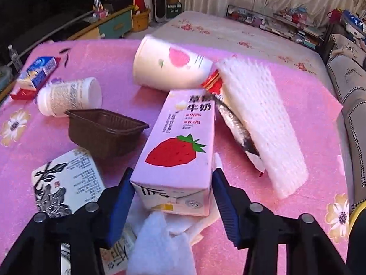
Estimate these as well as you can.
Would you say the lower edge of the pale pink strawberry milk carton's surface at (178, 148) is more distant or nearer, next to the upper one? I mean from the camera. Nearer.
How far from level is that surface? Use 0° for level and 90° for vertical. 15 deg.
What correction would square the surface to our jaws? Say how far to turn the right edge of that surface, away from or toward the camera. Turn it away from the camera by 6 deg.
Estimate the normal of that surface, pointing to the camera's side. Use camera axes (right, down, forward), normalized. (-0.06, -0.72, -0.69)
